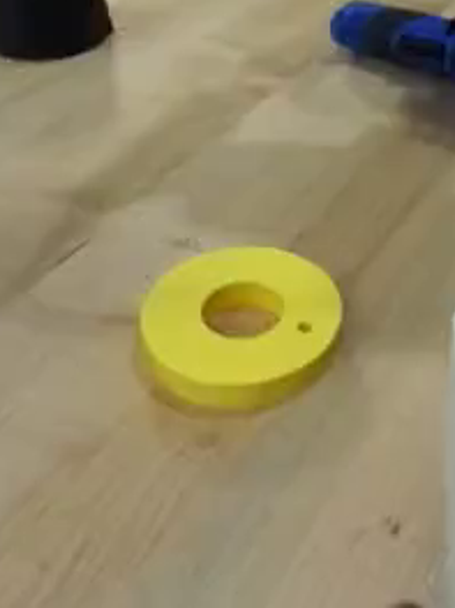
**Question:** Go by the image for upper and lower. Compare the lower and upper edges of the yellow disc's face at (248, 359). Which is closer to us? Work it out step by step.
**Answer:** Normal (right, down, forward): x=-0.07, y=-0.73, z=-0.69
Result: the lower edge

